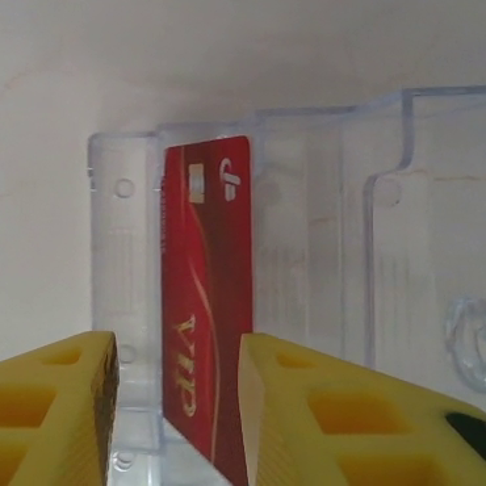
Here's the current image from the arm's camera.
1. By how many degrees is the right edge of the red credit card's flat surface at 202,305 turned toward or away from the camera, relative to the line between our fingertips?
Toward by 67°
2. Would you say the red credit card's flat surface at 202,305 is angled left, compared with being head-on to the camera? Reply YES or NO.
YES
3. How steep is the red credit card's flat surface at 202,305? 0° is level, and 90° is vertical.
63°
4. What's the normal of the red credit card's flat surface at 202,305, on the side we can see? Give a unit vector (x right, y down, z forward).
[-0.86, 0.03, -0.51]
